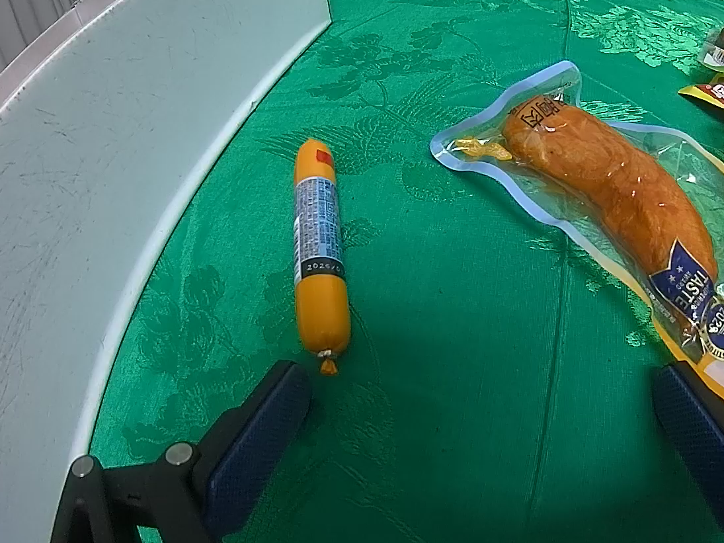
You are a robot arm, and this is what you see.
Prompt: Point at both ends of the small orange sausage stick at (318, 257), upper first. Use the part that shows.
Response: (317, 139) and (329, 374)

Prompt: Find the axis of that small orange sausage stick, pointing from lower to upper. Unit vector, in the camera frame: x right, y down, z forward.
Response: (-0.10, -0.86, 0.50)

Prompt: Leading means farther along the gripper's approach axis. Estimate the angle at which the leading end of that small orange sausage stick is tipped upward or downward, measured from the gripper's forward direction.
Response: up by 44°

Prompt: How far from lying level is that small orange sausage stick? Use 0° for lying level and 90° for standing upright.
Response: 5°

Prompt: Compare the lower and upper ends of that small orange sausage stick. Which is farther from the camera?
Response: upper

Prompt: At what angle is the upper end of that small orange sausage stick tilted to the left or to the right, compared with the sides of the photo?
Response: left by 3°

